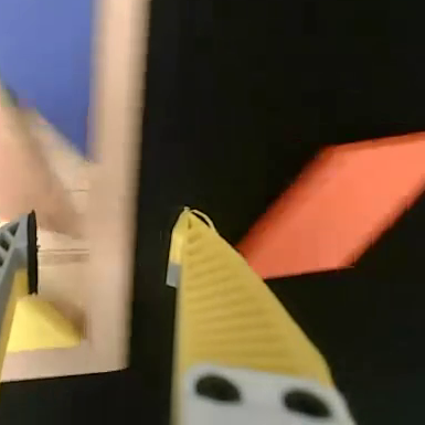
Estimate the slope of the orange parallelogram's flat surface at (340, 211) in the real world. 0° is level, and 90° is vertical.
1°.
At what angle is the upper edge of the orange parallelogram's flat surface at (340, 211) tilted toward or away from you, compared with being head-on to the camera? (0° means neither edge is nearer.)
Toward by 25°.
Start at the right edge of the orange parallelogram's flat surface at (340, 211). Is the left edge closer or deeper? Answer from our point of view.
Closer.
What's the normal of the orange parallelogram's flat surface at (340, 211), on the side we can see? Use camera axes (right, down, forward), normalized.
(0.34, 0.37, -0.87)
